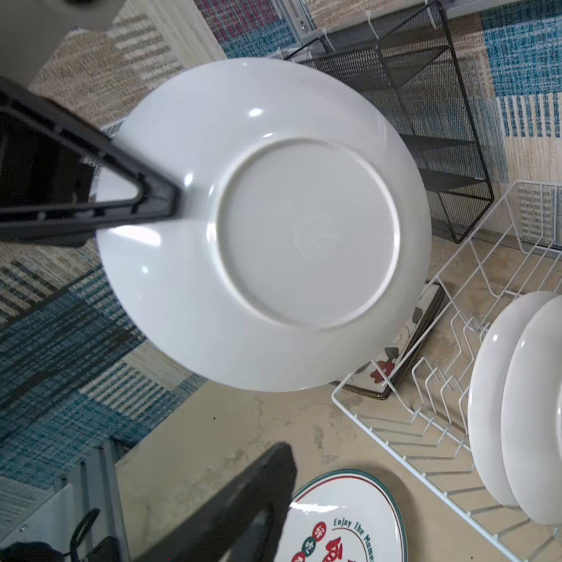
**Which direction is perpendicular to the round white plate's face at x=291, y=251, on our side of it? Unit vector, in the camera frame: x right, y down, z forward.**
x=0.08, y=0.10, z=-0.99

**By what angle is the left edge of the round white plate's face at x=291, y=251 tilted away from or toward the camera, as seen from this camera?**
6 degrees toward

